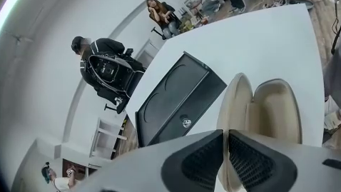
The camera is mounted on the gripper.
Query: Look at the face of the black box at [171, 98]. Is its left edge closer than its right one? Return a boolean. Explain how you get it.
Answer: Normal (right, down, forward): [-0.78, -0.41, -0.47]
Result: False
